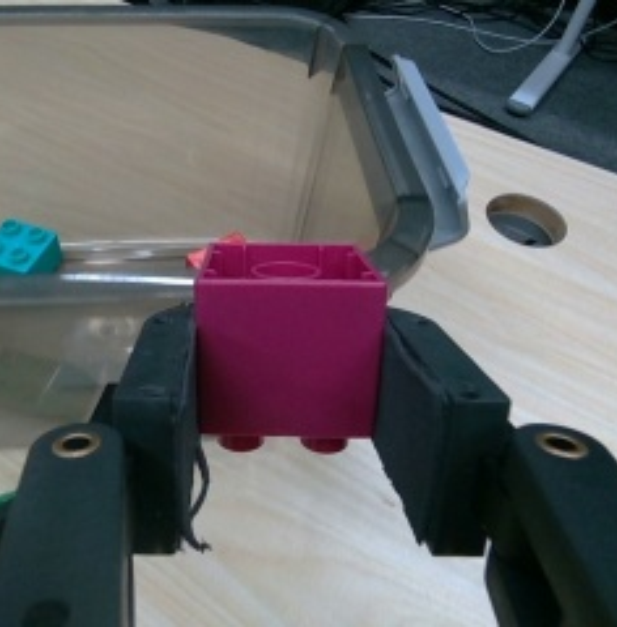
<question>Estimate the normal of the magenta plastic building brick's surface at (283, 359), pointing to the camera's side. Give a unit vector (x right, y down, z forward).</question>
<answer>x=0.08, y=0.30, z=-0.95</answer>
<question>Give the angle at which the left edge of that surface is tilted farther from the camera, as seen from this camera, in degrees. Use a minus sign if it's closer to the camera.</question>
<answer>-2</answer>
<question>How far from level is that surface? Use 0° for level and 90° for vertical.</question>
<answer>55 degrees</answer>
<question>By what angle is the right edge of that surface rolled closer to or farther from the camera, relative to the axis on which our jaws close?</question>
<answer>Closer by 3 degrees</answer>
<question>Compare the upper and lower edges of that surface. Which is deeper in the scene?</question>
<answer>Lower</answer>
